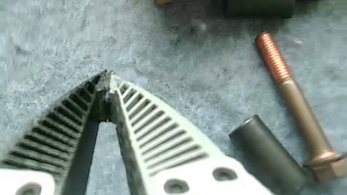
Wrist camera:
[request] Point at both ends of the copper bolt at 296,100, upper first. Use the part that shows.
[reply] 259,33 and 336,178
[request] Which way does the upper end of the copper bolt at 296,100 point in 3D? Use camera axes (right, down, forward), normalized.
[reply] x=-0.30, y=-0.92, z=0.26
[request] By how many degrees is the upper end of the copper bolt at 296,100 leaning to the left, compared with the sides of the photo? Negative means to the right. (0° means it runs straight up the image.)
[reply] 28
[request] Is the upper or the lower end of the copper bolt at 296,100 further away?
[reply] the upper end
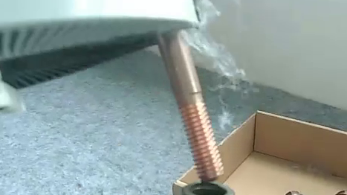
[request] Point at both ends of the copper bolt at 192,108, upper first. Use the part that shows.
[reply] 169,32 and 214,180
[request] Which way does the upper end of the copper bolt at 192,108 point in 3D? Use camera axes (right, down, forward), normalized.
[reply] x=-0.28, y=-0.96, z=0.06
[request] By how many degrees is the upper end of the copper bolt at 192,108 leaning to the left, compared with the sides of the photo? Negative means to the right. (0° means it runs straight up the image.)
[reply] 17
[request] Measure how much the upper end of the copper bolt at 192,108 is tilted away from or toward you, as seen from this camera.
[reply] 1° away from me
